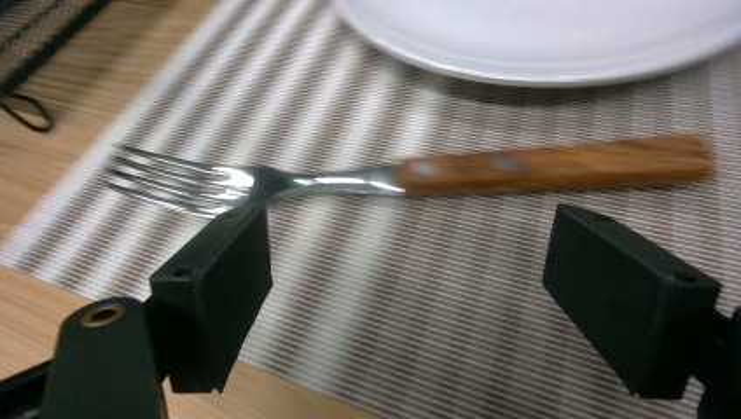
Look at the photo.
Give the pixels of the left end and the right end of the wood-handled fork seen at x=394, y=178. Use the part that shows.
x=108, y=196 and x=712, y=158
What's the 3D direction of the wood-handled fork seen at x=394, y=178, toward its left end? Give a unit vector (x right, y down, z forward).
(-0.98, 0.05, 0.21)
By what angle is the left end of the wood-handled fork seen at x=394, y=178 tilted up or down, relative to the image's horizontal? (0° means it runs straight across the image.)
4 degrees down.
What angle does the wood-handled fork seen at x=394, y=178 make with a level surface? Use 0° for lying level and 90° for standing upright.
3 degrees.
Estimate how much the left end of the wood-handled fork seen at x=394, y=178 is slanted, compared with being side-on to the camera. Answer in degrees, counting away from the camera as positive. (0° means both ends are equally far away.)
13
